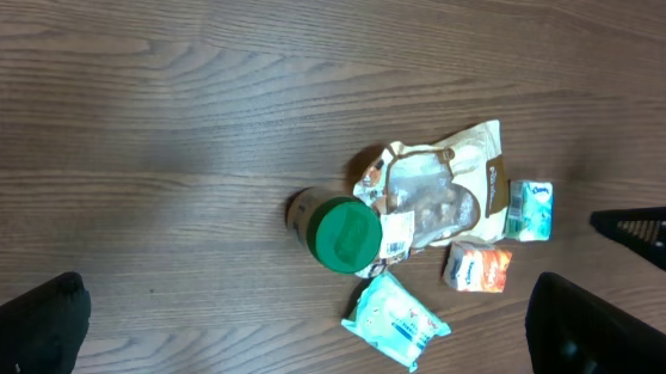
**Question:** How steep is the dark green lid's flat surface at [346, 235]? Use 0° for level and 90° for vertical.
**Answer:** 3 degrees

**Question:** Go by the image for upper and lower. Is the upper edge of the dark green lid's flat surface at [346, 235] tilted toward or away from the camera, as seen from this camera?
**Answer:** Toward

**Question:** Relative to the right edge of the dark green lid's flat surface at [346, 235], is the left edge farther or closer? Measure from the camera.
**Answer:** Closer

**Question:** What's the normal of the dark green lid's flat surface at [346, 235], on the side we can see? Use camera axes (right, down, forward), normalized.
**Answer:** [0.37, 0.12, -0.92]

